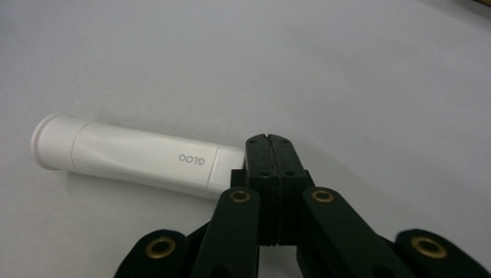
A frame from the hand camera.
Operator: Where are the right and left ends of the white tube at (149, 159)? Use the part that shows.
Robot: (240, 177) and (32, 137)
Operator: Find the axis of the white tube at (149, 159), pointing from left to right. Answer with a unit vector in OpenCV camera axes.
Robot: x=0.98, y=0.18, z=-0.06
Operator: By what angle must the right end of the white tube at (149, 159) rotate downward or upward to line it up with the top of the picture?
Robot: turn it upward by 11 deg
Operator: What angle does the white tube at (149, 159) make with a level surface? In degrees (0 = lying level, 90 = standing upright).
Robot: 6 deg
